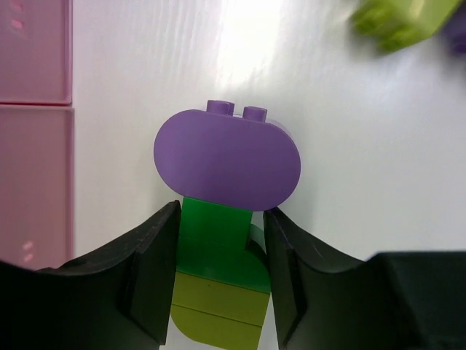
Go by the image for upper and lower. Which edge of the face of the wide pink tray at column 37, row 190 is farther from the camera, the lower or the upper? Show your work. Normal (right, down, forward): (0.99, 0.12, 0.02)
Result: The lower edge.
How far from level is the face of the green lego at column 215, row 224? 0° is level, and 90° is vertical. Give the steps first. Normal (right, down, forward): (-0.13, 0.23, -0.96)
Up: (-0.05, 0.22, -0.98)
Result: 5°.
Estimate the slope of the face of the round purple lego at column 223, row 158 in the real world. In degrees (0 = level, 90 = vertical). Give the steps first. Normal (right, down, forward): (-0.10, 0.25, -0.96)
Up: (-0.05, 0.22, -0.98)
Result: 4°.
